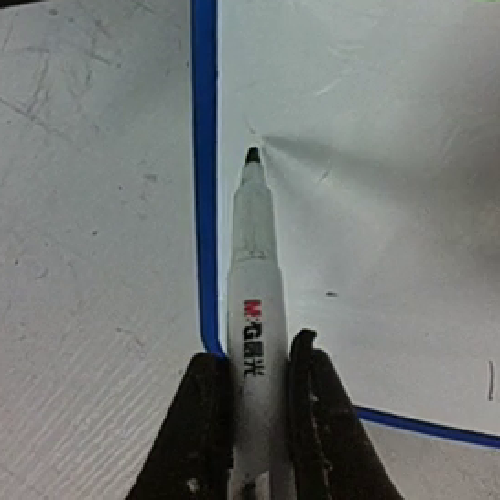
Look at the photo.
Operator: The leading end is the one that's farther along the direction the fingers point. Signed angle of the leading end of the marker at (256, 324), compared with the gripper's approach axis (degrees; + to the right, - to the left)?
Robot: -1
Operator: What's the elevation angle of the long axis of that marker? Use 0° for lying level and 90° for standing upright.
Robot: 32°.
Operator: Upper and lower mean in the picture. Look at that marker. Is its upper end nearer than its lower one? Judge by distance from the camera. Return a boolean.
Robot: False
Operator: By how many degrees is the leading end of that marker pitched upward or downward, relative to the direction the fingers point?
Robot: 1° down.
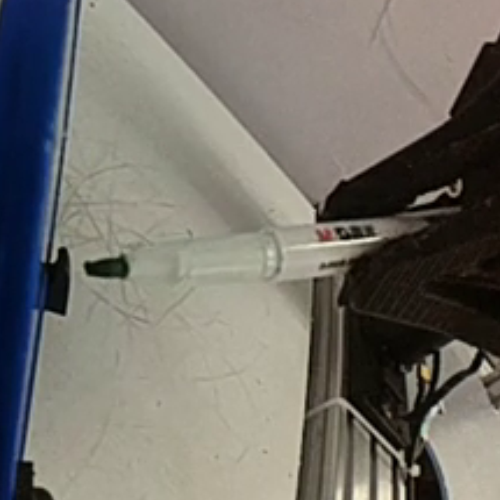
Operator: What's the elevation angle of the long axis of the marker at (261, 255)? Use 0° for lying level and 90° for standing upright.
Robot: 30°.
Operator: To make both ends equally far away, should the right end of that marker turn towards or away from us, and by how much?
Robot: Turn it 34° towards us.
